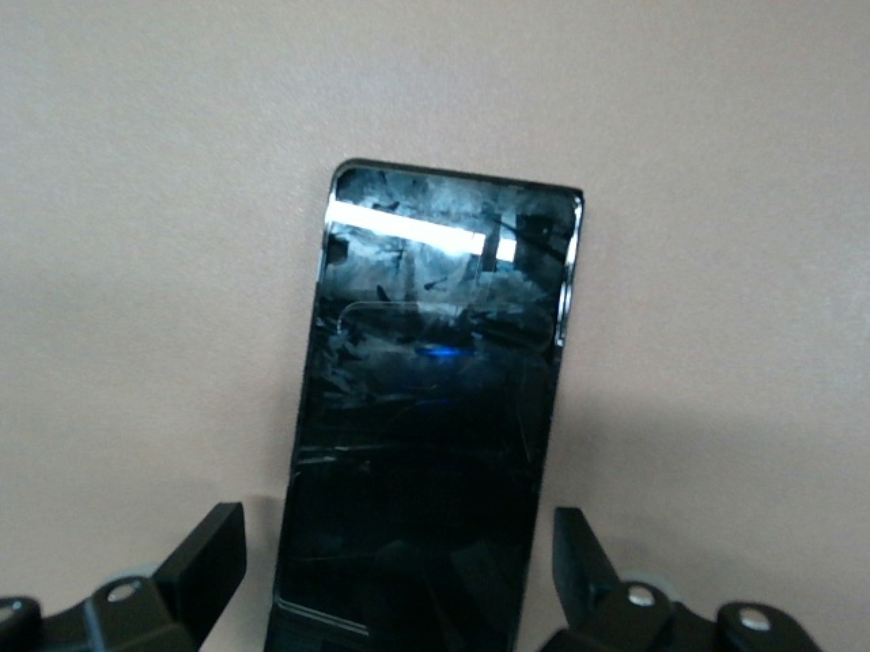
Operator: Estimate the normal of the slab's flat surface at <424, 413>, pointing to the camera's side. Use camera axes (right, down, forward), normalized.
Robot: (-0.05, 0.00, -1.00)
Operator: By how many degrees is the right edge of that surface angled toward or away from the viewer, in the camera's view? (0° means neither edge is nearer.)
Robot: 4 degrees toward the viewer
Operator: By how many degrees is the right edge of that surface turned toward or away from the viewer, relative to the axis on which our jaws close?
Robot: 3 degrees toward the viewer
